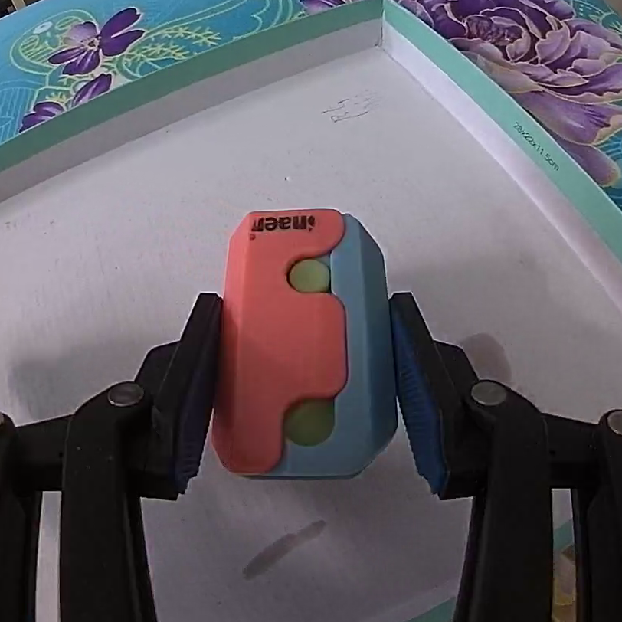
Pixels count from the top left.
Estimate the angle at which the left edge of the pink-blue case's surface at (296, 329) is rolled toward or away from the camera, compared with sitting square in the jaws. 2 degrees away from the camera
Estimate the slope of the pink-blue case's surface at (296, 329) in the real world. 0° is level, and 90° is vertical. 5 degrees
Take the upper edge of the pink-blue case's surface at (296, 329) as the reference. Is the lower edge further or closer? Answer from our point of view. closer
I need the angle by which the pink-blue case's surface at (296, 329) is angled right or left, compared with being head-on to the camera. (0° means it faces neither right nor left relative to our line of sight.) 2 degrees left
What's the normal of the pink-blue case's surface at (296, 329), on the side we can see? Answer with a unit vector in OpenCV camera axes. (-0.01, -0.40, -0.91)
